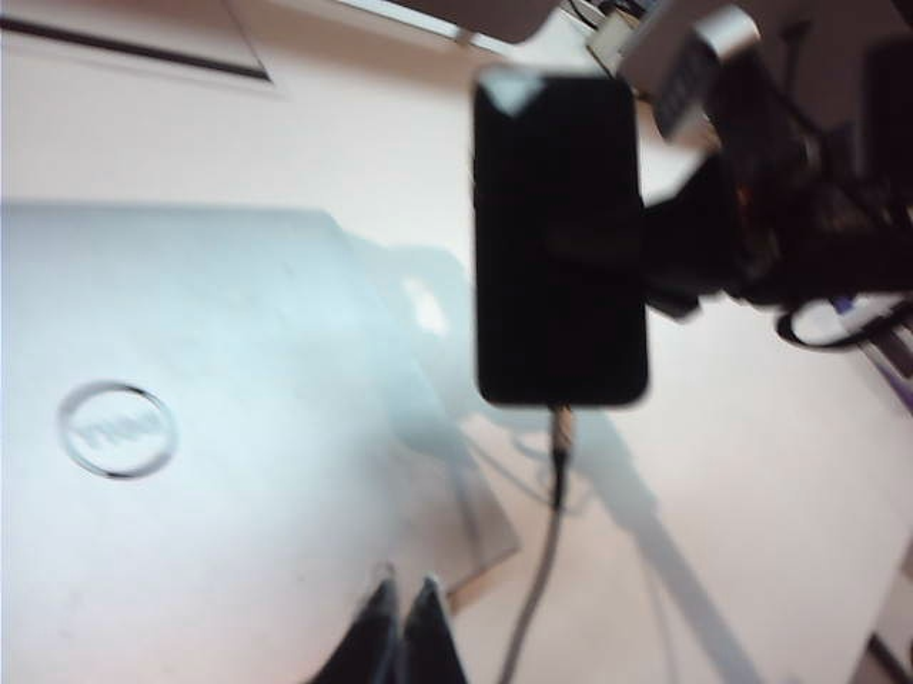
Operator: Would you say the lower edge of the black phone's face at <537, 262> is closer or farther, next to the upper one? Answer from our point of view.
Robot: closer
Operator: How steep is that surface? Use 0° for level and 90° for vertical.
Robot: 48 degrees
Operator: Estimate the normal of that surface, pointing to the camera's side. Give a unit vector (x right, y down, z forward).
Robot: x=-0.03, y=-0.16, z=-0.99
